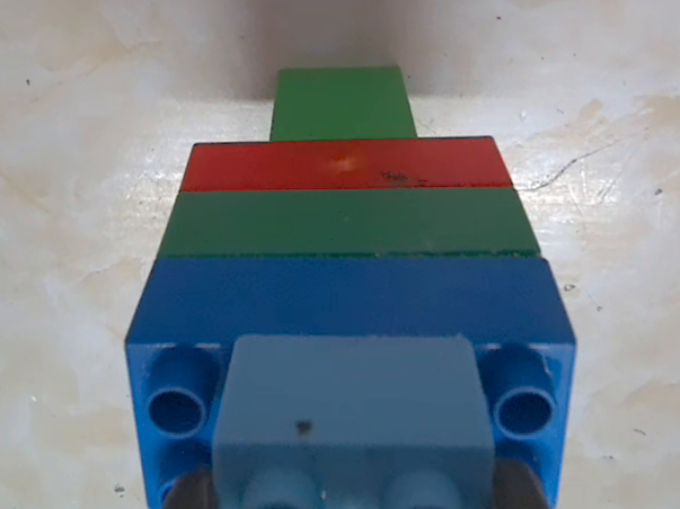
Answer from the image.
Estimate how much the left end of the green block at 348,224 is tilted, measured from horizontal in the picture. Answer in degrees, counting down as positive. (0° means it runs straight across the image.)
1
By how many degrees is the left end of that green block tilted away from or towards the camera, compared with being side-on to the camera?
Away from the camera by 1°.
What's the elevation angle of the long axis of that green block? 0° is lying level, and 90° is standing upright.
3°.
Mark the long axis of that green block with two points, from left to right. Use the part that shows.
160,226 and 538,222
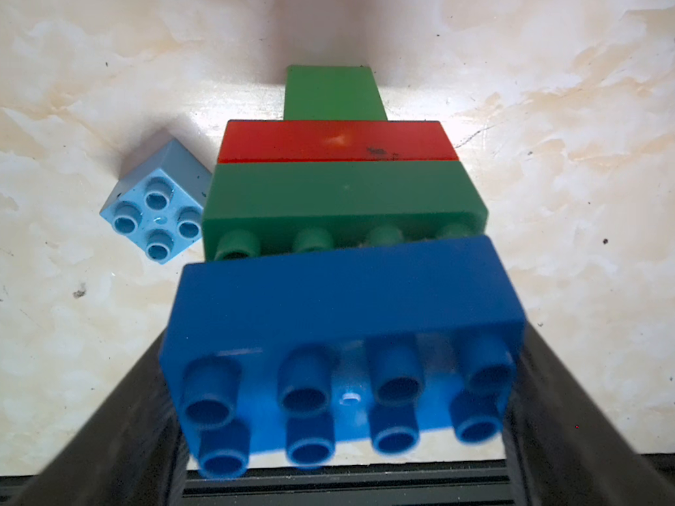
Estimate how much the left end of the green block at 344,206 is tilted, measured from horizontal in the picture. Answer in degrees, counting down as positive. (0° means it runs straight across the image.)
5
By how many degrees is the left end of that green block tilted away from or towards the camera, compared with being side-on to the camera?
Towards the camera by 7°.
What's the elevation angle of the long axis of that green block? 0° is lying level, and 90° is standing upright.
3°.
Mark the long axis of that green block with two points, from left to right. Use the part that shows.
202,217 and 485,194
